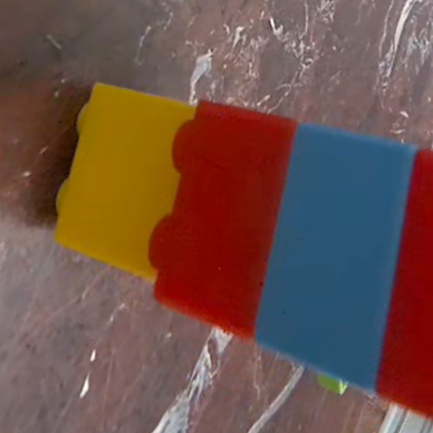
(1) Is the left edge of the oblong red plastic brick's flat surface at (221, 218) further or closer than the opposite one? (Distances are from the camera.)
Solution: Further.
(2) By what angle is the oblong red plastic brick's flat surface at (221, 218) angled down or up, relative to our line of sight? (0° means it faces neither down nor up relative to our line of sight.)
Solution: 8° up.
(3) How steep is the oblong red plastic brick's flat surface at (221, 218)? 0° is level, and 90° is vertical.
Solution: 85°.
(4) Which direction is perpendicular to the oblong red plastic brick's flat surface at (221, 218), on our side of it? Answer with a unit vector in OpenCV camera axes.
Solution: (-0.57, -0.11, -0.82)
